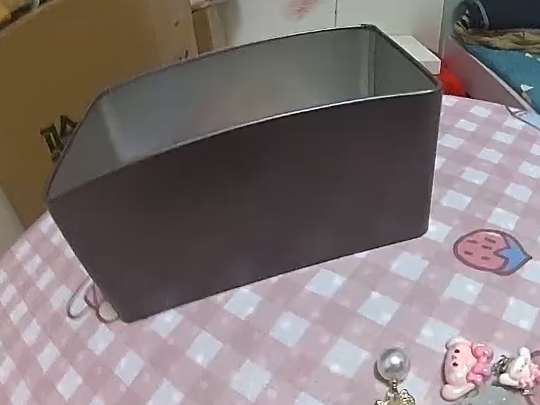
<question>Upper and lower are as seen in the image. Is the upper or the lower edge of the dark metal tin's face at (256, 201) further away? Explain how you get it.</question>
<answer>Normal (right, down, forward): (0.14, 0.60, -0.79)
Result: Lower.</answer>
